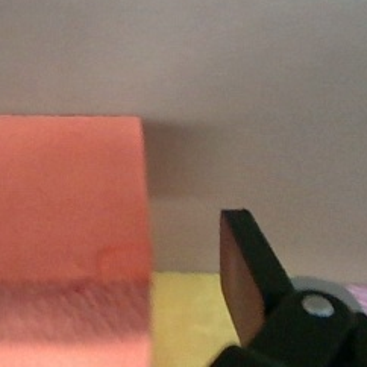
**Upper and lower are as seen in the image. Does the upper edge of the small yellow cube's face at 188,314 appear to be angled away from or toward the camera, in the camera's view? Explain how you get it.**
Normal (right, down, forward): [0.08, -0.81, -0.58]
Result: Away from the camera.

